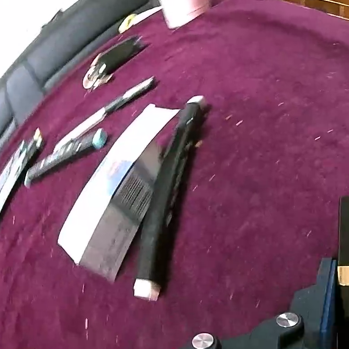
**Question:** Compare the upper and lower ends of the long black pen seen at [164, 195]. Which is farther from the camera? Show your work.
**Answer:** Ends: upper [200, 95]; lower [146, 299]
Axis, lower to upper (right, down, forward): x=0.25, y=-0.82, z=0.51
Result: Upper.

